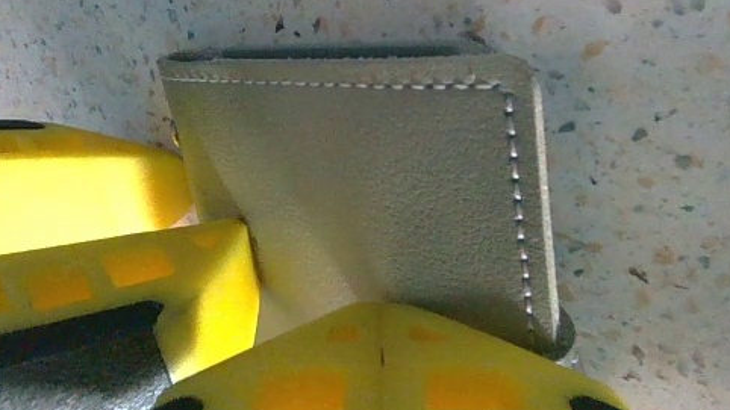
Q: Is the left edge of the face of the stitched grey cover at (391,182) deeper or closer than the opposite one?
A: deeper
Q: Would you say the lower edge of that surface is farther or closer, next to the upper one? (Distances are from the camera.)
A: farther
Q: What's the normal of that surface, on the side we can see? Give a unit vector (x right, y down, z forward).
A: (-0.57, 0.42, -0.71)
